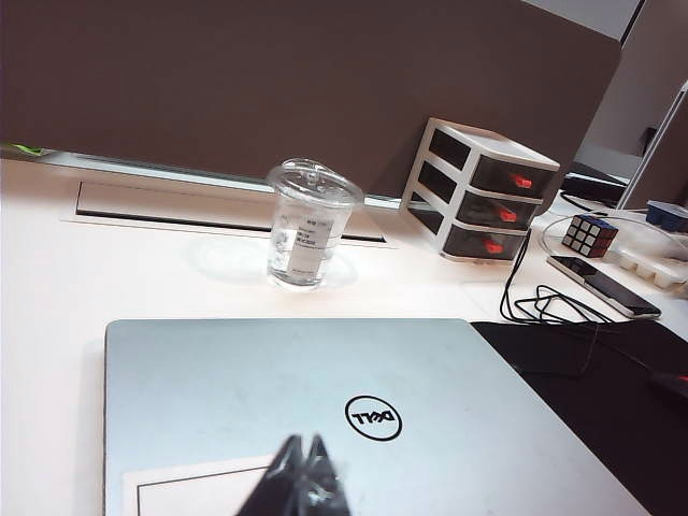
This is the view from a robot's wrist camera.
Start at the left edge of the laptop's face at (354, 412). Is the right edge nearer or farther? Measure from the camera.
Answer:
farther
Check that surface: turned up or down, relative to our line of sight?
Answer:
up
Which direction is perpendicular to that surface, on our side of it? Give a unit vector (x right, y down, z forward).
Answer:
x=0.27, y=-0.87, z=-0.42
